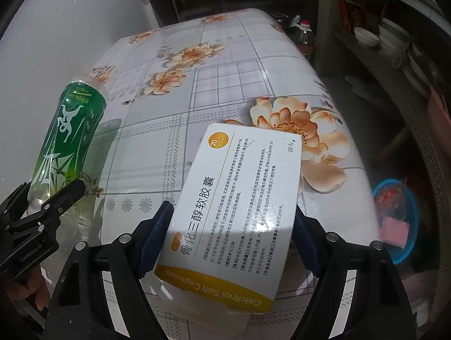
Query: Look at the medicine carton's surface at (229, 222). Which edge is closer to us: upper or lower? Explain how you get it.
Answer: Normal (right, down, forward): [-0.05, -0.53, -0.84]
Result: the lower edge
